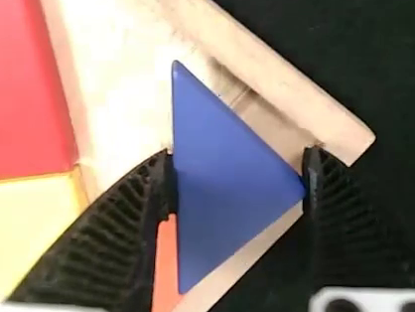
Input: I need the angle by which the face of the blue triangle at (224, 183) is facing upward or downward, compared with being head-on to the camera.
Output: Down by 27 degrees.
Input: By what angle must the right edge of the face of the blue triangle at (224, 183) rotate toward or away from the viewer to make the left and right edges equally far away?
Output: Turn it away from the viewer by 2 degrees.
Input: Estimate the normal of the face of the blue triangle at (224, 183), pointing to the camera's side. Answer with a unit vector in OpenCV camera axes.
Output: x=-0.07, y=0.39, z=-0.92
